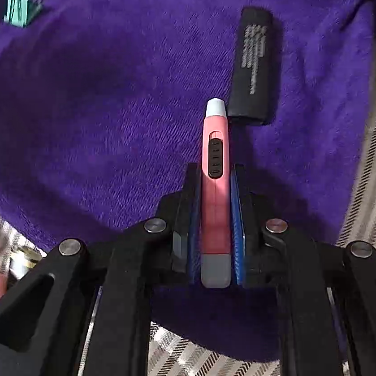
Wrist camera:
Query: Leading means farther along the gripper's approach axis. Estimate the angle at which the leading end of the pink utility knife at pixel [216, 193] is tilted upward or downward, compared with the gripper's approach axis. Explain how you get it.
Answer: Ends: upper [215, 98]; lower [216, 287]
Axis, lower to upper (right, down, forward): (0.04, -0.96, 0.26)
Fingers: (0.09, -0.54, 0.84)
Result: 42 degrees upward.
